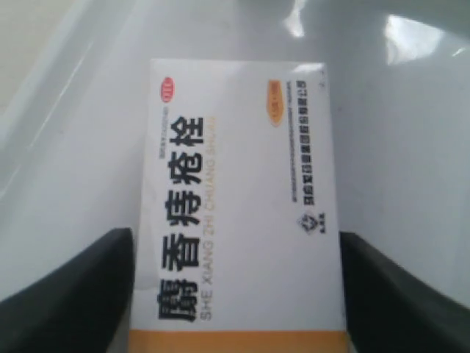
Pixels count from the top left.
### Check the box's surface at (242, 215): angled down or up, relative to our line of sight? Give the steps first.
Normal (right, down, forward): [0.05, -0.25, -0.97]
Result: up

